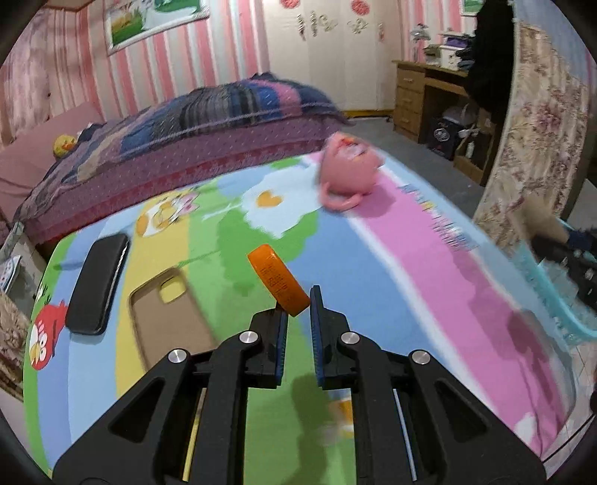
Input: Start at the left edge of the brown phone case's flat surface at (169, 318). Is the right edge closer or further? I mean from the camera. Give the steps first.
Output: Normal (right, down, forward): (-0.08, -0.71, -0.70)
Result: closer
